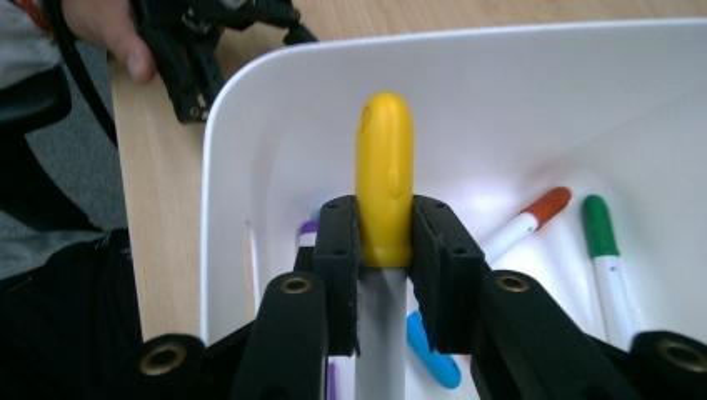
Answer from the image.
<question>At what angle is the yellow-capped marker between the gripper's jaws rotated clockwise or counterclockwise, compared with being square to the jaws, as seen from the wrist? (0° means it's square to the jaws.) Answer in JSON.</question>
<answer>{"direction": "counterclockwise", "degrees": 2}</answer>
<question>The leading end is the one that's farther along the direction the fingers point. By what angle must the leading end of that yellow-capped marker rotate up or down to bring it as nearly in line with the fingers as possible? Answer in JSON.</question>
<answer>{"turn": "down", "degrees": 67}</answer>
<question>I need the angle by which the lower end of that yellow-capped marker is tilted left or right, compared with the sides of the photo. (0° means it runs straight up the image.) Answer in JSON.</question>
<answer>{"direction": "right", "degrees": 2}</answer>
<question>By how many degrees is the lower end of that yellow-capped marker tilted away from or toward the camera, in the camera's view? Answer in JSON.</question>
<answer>{"direction": "toward", "degrees": 8}</answer>
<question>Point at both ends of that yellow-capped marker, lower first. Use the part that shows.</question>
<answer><389, 267> and <382, 92></answer>
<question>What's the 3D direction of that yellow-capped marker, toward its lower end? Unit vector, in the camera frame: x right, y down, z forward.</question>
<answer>x=0.03, y=1.00, z=-0.08</answer>
